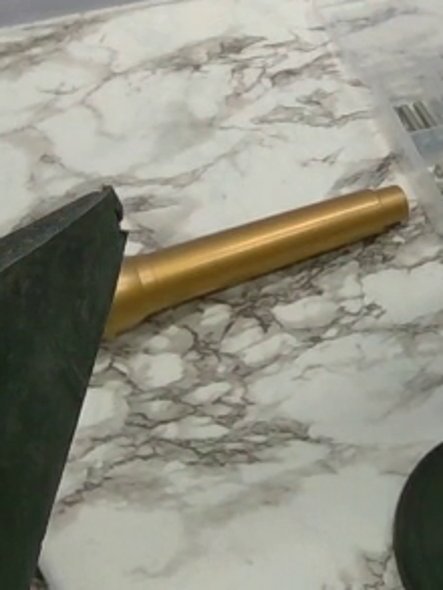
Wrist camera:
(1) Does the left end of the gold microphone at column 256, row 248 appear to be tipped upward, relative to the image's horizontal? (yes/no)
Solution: no
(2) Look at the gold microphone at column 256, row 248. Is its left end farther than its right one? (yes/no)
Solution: no
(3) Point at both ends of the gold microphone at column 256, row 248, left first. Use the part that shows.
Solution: column 95, row 301 and column 406, row 199
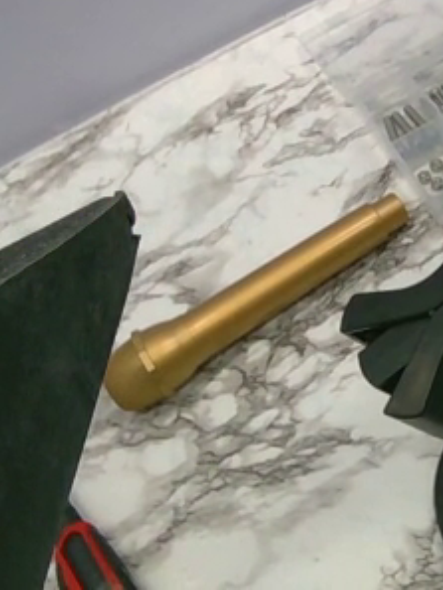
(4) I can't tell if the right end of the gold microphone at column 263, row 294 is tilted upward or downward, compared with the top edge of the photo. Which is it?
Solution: upward
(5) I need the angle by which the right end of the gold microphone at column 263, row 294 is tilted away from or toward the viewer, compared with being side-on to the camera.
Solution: 4° away from the viewer
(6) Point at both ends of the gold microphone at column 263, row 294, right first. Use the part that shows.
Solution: column 403, row 203 and column 109, row 394
